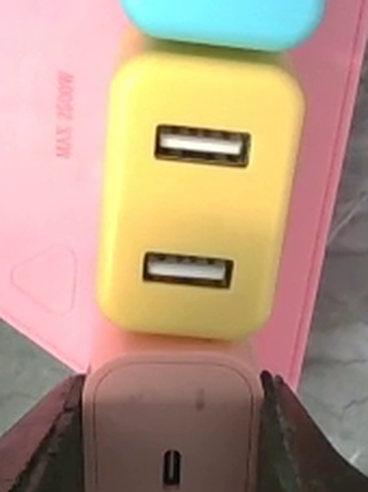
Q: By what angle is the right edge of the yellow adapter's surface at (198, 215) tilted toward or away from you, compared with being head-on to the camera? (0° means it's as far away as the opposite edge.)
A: 6° toward me
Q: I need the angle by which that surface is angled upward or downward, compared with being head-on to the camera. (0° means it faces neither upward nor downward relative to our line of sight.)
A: 23° downward
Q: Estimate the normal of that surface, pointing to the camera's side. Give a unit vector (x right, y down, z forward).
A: x=-0.11, y=0.42, z=-0.90
